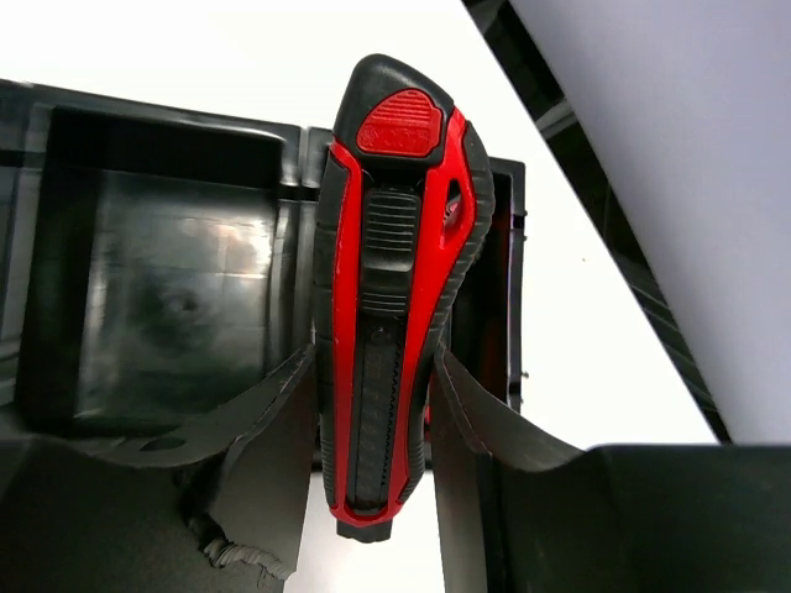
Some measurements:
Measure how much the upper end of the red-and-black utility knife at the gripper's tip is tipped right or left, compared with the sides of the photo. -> 7° right
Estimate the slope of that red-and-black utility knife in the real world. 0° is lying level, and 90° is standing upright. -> 34°
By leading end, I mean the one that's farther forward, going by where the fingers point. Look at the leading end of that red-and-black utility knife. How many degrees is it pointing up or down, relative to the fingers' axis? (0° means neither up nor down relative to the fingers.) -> 67° up
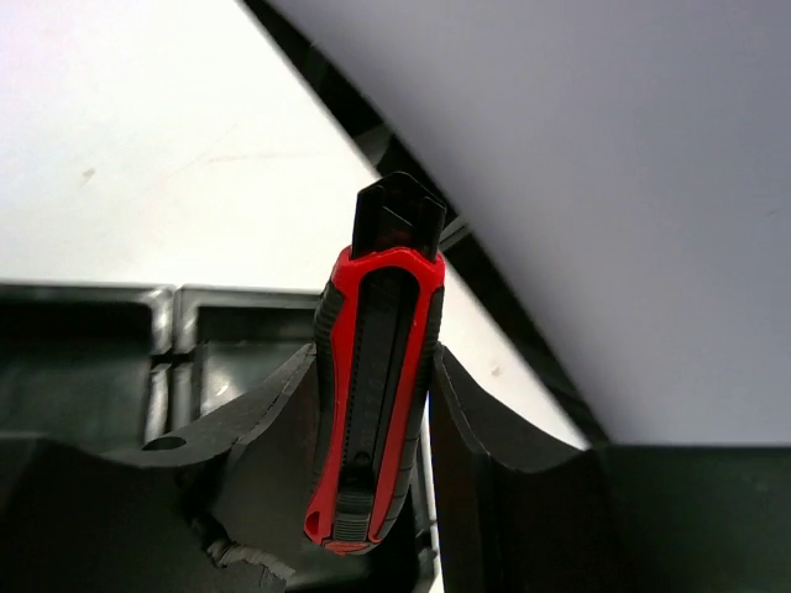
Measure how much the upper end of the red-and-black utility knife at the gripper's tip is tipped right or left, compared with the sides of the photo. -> 8° right
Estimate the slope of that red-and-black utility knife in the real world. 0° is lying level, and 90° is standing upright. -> 38°
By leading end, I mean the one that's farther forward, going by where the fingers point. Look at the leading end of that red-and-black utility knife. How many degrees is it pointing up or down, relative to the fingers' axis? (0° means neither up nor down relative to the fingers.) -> 60° up
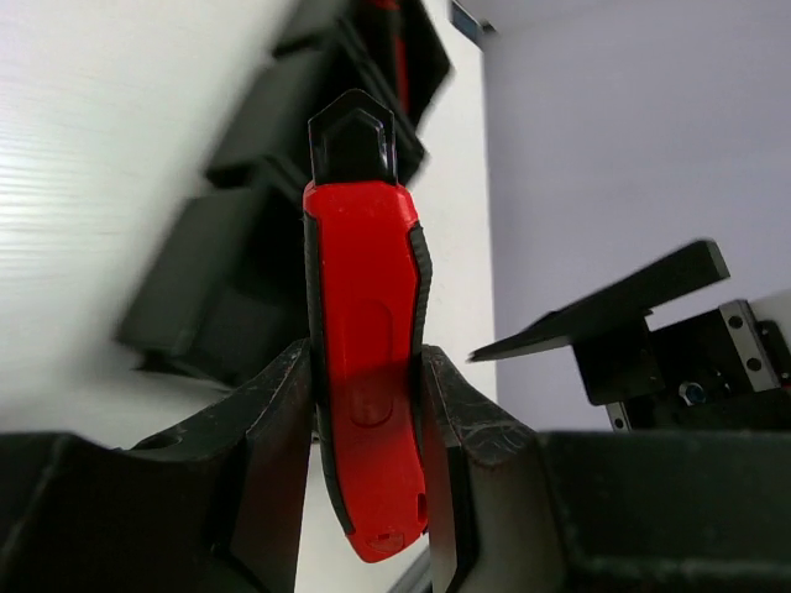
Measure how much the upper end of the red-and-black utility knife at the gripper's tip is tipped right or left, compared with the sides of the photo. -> 3° left
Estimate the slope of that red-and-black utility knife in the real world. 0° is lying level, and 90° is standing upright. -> 7°
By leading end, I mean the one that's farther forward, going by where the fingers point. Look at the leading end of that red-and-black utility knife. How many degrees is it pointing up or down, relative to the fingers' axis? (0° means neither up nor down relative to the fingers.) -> 56° up
